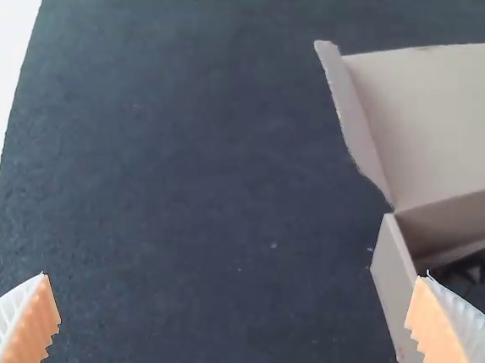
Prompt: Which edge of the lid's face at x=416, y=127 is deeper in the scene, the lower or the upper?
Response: The upper edge

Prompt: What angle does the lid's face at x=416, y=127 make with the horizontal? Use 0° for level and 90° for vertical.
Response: 13°

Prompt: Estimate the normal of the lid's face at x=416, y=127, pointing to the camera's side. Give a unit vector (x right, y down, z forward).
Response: x=-0.05, y=-0.40, z=-0.91

